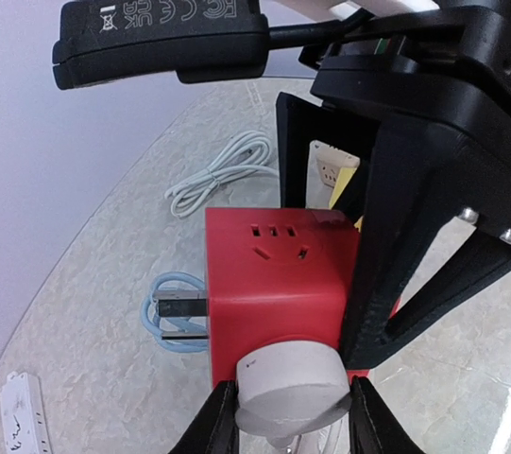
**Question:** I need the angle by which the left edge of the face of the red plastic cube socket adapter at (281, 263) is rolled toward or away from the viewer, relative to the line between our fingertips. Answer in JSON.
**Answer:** {"direction": "toward", "degrees": 7}

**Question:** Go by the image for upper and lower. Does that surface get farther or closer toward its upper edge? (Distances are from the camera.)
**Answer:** farther

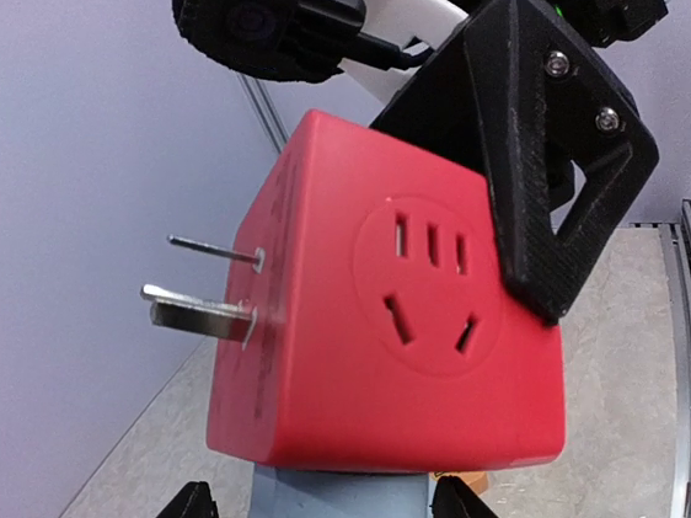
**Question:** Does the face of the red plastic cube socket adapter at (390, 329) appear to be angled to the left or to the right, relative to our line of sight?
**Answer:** right

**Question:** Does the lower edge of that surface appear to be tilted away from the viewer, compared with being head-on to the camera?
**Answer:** no

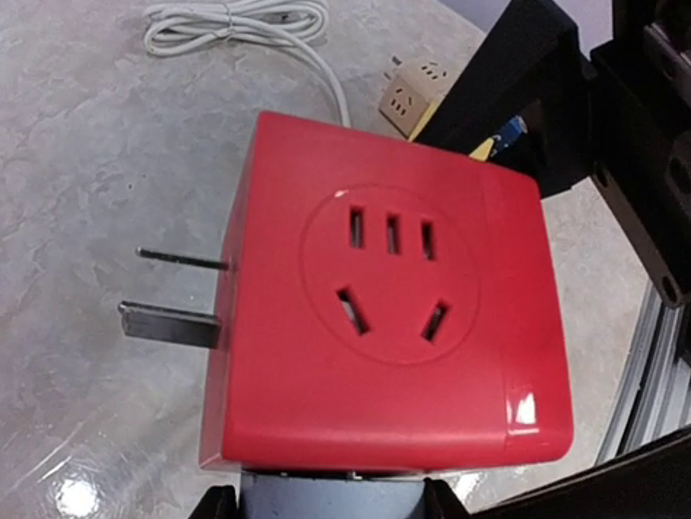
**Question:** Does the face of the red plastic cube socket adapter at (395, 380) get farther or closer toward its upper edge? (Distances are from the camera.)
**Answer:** farther

